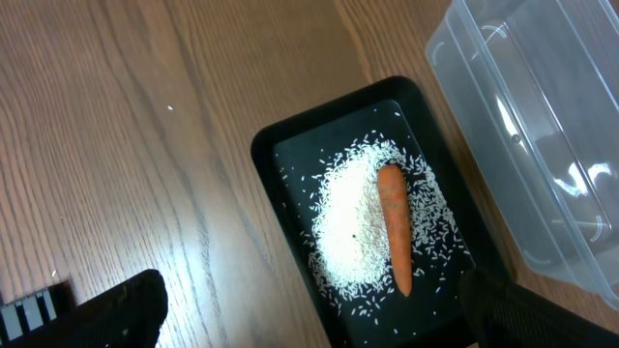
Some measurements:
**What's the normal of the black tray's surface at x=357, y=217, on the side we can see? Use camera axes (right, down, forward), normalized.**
x=0.04, y=-0.13, z=-0.99

